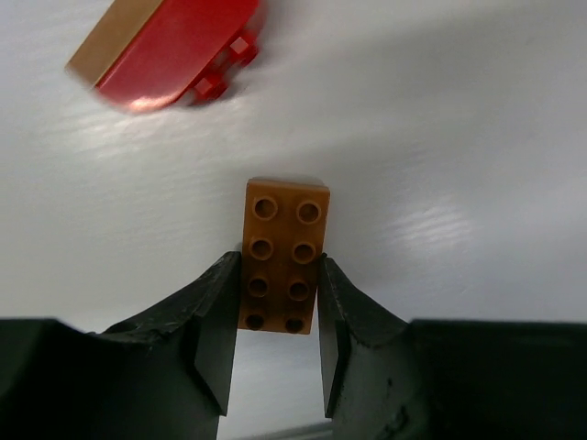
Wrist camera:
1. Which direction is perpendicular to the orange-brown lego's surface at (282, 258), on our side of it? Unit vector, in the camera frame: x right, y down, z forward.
x=0.01, y=0.24, z=-0.97
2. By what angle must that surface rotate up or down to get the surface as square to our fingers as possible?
turn it 36 deg down
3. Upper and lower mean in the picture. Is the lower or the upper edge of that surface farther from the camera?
the lower edge
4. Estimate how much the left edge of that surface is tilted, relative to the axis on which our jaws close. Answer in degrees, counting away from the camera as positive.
-1
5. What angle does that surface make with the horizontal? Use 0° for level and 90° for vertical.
4 deg
